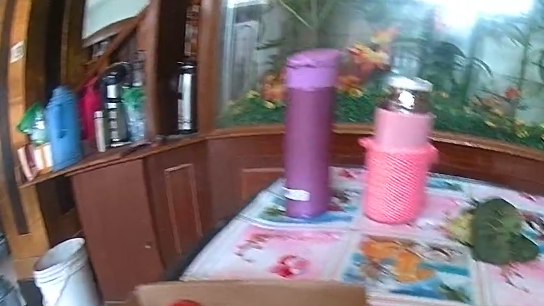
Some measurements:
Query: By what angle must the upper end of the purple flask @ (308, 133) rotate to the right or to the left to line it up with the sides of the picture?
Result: turn it 2 deg left
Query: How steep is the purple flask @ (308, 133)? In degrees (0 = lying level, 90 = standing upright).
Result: 89 deg
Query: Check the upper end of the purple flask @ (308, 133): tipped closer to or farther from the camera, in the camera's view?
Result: closer
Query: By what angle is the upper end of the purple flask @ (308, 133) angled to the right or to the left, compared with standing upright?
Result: 1 deg left
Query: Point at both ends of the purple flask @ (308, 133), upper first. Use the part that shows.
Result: (314, 48) and (307, 218)
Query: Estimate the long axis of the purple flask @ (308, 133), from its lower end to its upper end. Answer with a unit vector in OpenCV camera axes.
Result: [-0.06, -0.98, -0.21]
